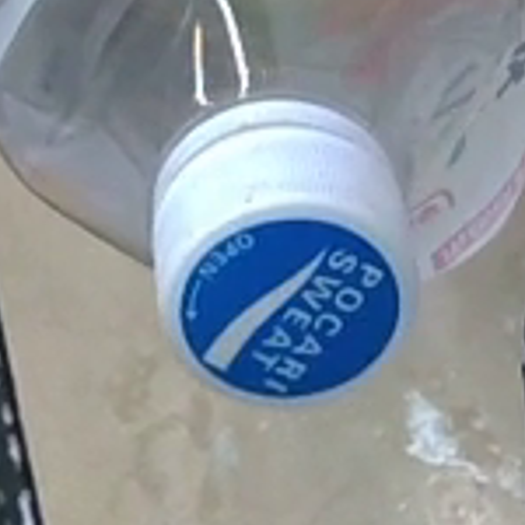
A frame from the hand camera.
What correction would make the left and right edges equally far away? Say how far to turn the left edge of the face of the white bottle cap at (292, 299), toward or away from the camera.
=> Turn it 8 degrees away from the camera
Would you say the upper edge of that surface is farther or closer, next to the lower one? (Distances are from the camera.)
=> Closer
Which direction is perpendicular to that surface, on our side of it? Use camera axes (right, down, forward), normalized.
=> x=0.10, y=0.45, z=-0.89
